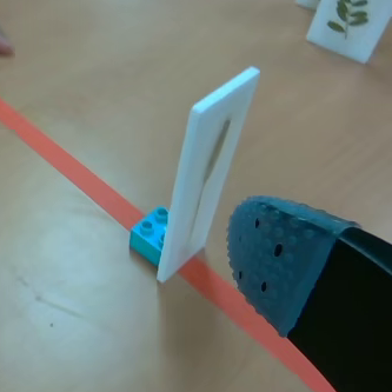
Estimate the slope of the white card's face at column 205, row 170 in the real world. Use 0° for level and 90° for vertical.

87 degrees

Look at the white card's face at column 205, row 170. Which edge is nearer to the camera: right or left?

Left

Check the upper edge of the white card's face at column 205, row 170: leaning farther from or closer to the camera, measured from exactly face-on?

Closer

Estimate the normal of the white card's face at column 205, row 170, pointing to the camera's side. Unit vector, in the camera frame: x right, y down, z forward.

x=0.80, y=0.52, z=-0.31

